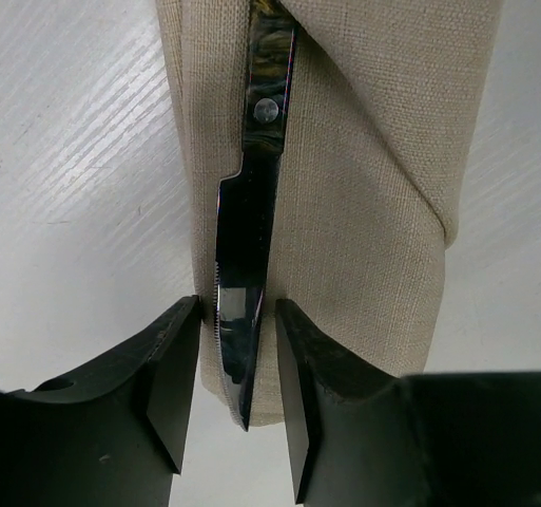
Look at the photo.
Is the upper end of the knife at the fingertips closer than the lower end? yep
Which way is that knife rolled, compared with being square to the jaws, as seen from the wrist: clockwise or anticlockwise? clockwise
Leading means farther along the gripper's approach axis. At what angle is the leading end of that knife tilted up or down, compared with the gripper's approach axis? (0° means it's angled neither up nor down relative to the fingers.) up by 58°
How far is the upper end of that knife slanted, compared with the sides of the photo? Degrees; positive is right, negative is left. 7
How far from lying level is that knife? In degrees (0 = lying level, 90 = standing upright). 12°
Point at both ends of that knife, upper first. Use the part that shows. column 277, row 0 and column 225, row 428
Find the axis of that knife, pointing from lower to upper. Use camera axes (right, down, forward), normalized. [0.13, -0.94, -0.31]
